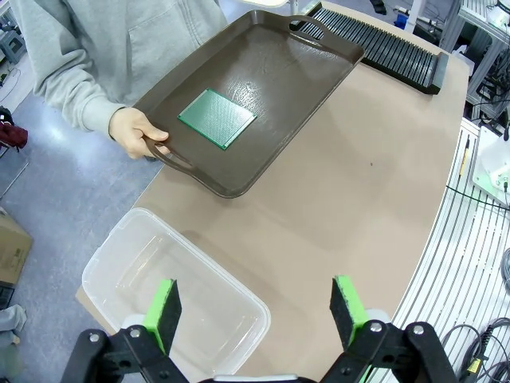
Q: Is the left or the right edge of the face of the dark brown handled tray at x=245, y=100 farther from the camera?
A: Left.
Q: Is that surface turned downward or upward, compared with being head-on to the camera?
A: Up.
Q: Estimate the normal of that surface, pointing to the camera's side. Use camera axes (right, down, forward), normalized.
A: x=-0.14, y=-0.39, z=-0.91
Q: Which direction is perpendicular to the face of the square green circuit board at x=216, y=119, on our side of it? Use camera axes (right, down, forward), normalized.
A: x=-0.12, y=-0.40, z=-0.91
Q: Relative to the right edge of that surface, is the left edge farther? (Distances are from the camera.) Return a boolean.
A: True
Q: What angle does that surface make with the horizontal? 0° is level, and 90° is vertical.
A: 3 degrees.
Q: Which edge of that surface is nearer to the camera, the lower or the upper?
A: Lower.
